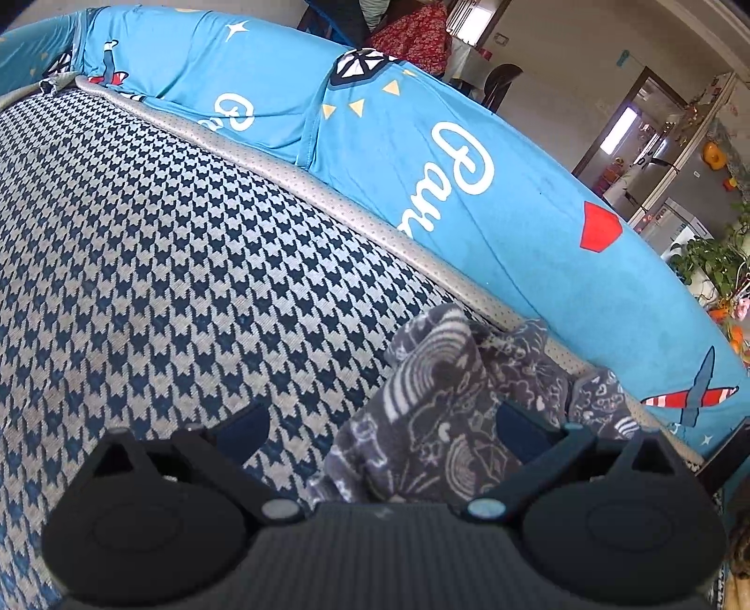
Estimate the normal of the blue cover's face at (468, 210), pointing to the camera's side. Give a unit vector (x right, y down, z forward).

(-0.24, 0.32, -0.92)

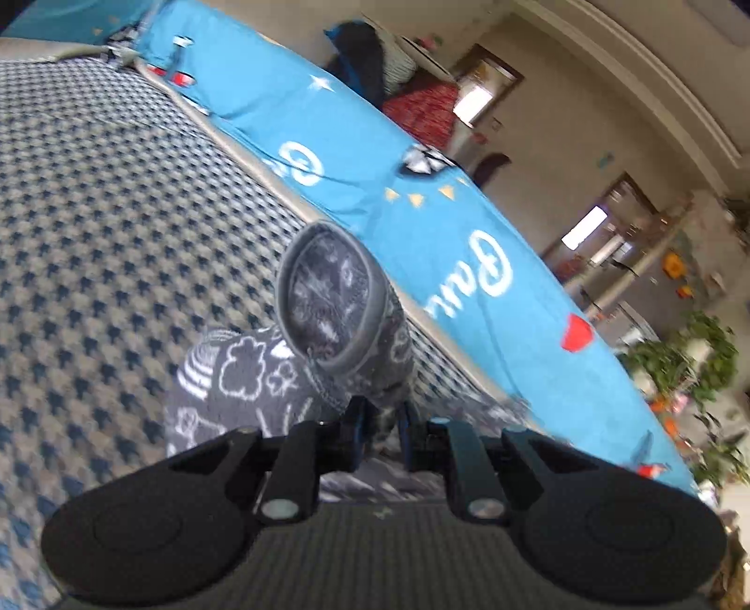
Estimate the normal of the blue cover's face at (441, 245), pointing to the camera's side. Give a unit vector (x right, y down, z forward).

(-0.13, 0.14, -0.98)

